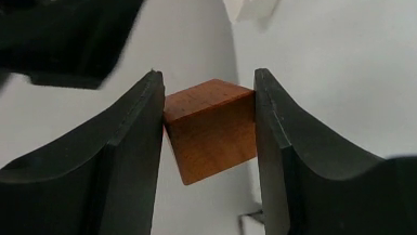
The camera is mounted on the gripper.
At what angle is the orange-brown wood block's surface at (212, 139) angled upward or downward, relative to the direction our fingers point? Up by 13°.
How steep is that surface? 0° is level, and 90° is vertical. 90°.
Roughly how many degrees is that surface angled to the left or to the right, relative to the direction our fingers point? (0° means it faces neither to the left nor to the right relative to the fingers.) Right by 18°.
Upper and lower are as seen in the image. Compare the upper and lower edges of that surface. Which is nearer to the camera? Upper.
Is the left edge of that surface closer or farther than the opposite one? Closer.
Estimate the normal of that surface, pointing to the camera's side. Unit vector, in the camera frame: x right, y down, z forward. [0.28, 0.72, -0.64]
